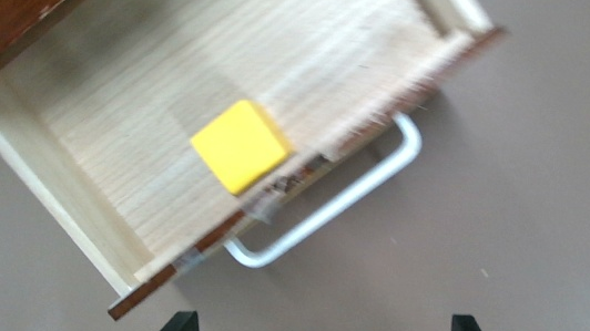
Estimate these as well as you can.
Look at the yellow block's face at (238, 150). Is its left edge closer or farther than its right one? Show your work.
Normal (right, down, forward): [-0.17, 0.08, -0.98]
Result: Farther
